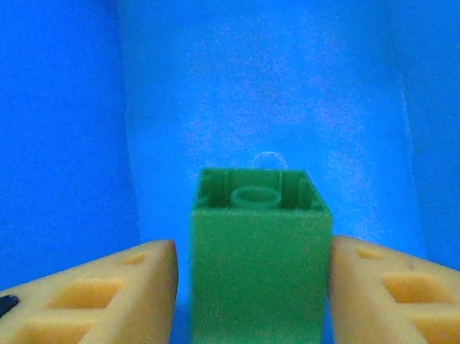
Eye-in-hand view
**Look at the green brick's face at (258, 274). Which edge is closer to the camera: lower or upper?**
the upper edge

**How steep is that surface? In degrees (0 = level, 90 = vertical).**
15 degrees

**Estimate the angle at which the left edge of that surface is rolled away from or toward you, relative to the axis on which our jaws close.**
2 degrees toward me

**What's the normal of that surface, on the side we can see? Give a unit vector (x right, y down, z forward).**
[-0.02, 0.31, -0.95]

